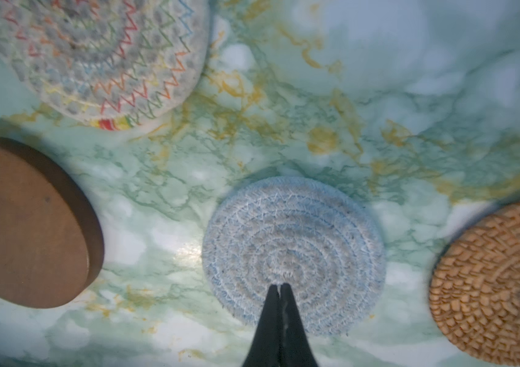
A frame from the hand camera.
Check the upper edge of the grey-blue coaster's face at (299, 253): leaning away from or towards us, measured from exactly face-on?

towards us

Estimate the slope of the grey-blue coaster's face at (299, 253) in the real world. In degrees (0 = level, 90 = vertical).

2°

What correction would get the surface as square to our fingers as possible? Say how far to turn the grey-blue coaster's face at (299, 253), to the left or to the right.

turn it to the right by 4°

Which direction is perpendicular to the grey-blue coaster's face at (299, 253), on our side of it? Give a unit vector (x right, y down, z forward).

(-0.13, 0.29, -0.95)

